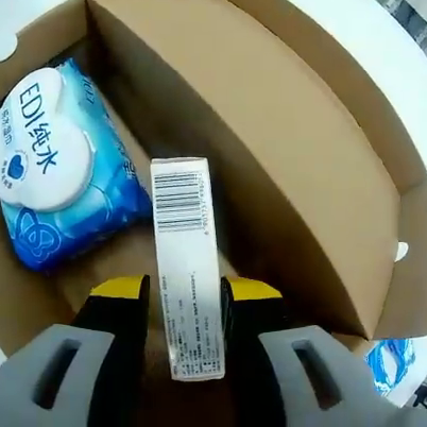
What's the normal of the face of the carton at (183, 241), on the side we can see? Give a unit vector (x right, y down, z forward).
(0.21, -0.11, -0.97)

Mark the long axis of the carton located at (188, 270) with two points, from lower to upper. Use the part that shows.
(198, 381) and (178, 156)

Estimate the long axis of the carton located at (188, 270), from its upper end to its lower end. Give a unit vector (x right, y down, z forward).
(0.11, 0.99, -0.11)

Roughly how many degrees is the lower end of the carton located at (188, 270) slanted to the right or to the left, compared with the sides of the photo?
right by 5 degrees

